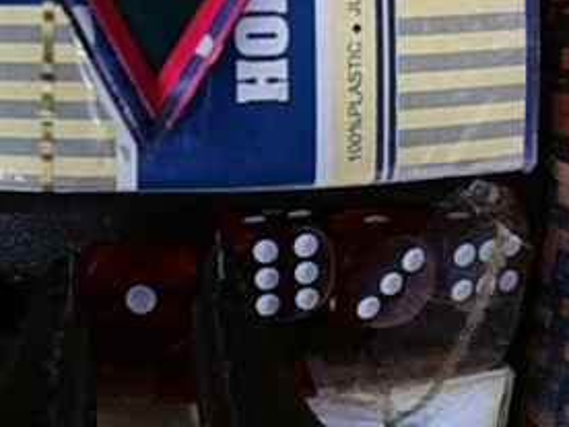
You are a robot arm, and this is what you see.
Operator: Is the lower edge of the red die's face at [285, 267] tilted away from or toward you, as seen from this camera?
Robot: away
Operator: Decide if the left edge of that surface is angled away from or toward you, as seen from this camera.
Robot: toward
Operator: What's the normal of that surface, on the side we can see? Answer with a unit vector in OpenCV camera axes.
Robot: [0.21, 0.16, -0.96]
